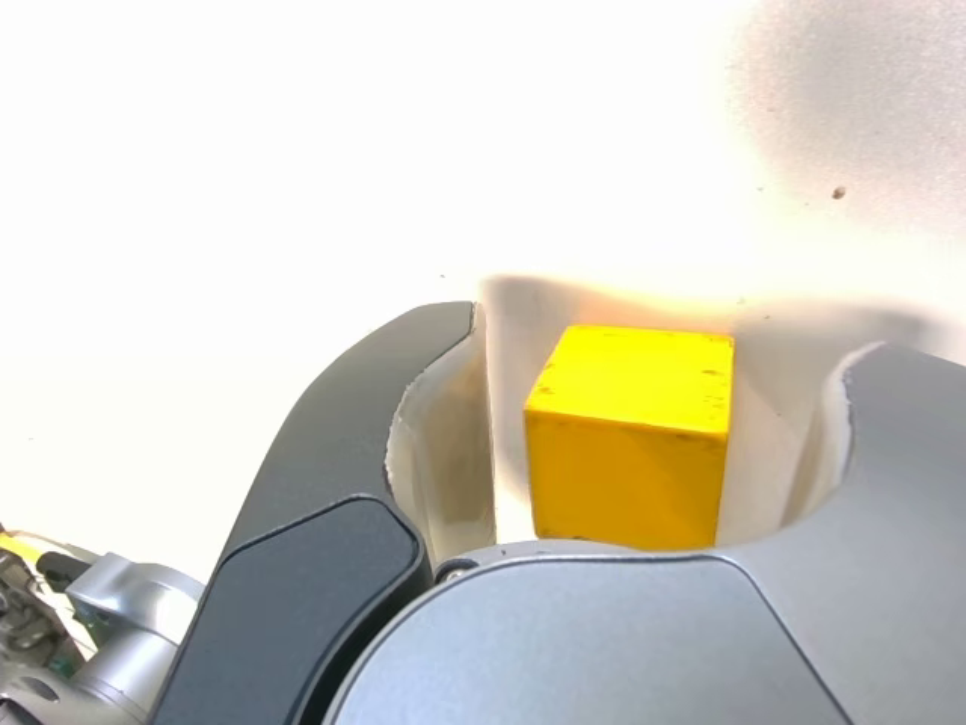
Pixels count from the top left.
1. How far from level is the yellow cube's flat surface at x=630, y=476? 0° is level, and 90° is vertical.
3°
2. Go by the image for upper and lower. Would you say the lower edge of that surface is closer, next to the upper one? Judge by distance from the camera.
no
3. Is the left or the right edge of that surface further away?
left
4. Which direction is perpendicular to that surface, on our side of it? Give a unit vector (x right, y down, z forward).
[-0.35, 0.45, -0.82]
